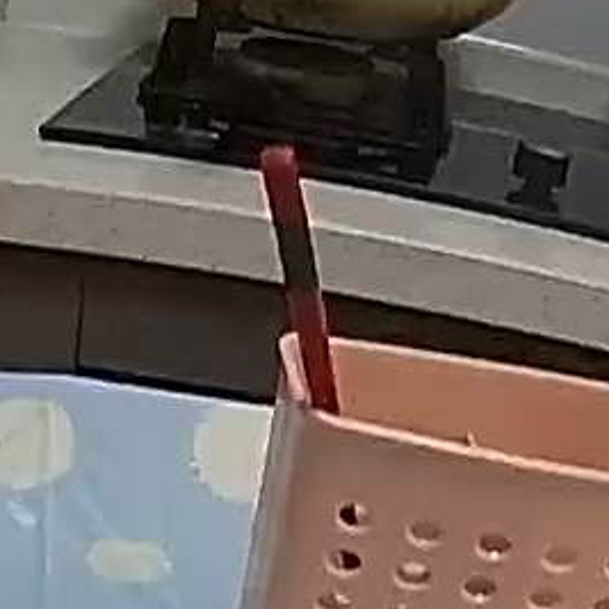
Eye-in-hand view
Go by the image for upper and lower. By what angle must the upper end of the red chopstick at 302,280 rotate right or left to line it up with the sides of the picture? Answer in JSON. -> {"turn": "right", "degrees": 11}
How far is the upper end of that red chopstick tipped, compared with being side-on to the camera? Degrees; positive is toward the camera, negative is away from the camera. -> 35
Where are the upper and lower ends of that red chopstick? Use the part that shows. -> 275,143 and 327,417
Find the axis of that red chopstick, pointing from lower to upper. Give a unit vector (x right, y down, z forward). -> (-0.14, -0.80, -0.59)
